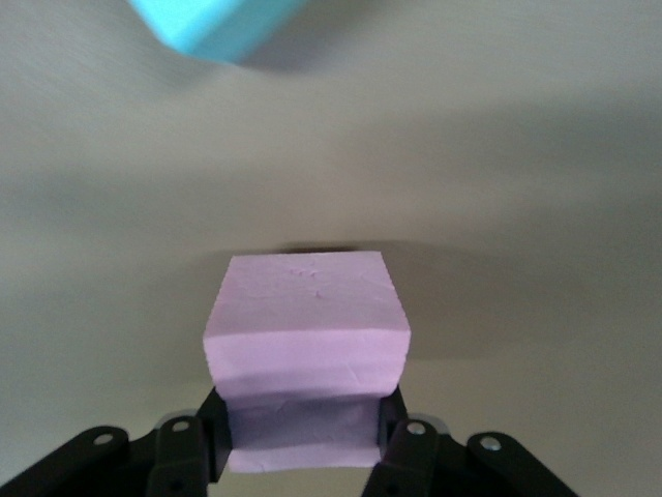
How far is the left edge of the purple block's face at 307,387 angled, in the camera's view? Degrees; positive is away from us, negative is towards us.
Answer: 0
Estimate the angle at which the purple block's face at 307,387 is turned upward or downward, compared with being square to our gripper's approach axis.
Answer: downward by 19 deg
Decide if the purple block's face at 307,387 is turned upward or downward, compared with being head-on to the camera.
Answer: downward
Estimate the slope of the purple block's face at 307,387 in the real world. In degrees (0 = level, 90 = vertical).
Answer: 6 deg
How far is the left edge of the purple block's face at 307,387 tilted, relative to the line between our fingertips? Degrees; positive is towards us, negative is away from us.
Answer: 3
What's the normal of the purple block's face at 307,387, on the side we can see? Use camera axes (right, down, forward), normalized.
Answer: x=0.04, y=0.40, z=-0.92
